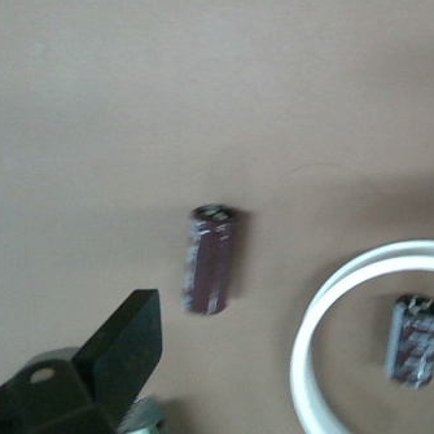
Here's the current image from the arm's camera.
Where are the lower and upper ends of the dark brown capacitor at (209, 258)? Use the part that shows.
(206, 314) and (213, 205)
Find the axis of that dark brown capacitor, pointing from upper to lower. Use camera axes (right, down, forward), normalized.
x=-0.04, y=0.95, z=0.30
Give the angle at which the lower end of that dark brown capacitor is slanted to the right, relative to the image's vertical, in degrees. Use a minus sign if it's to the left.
-4
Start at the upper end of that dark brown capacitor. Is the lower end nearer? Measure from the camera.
no
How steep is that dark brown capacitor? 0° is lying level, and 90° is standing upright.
2°
